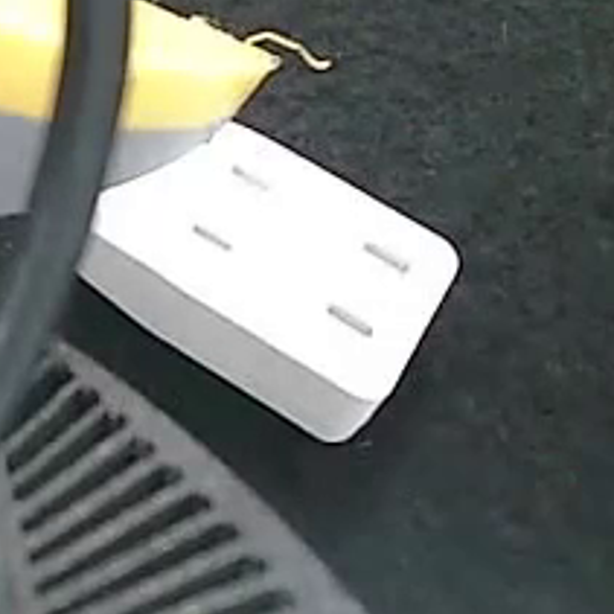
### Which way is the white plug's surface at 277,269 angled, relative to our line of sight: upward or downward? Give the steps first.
Normal (right, down, forward): (0.23, -0.45, -0.86)
Result: upward

